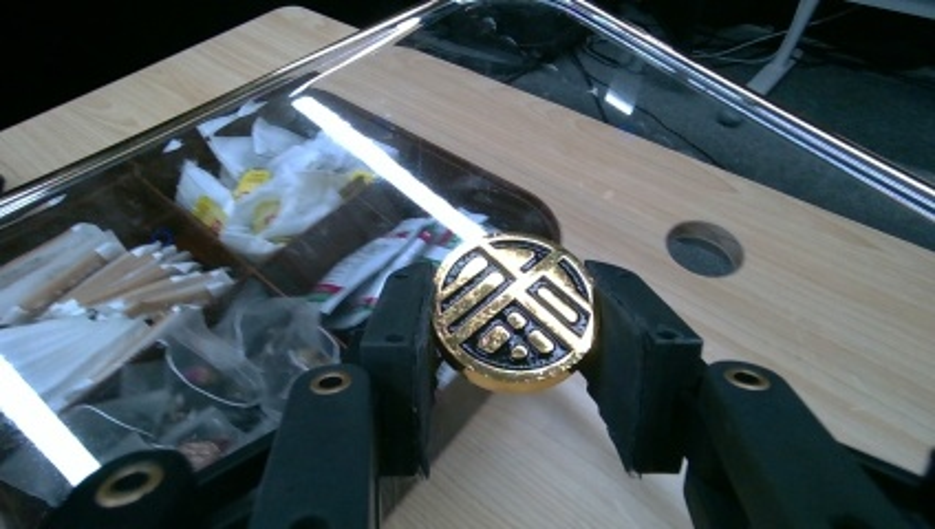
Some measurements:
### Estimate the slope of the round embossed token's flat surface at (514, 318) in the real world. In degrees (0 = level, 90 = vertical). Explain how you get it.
Normal (right, down, forward): [-0.07, -0.51, -0.86]
Up: [-0.02, -0.63, -0.78]
Result: 9°.

